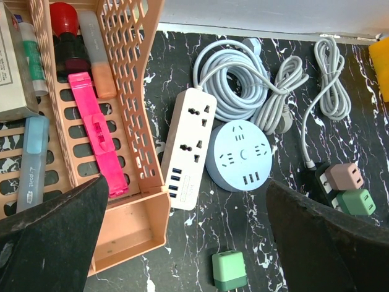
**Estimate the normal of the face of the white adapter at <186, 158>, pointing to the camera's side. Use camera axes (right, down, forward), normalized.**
(0.43, -0.06, -0.90)

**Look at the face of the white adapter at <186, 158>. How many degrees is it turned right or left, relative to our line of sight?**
right by 24 degrees

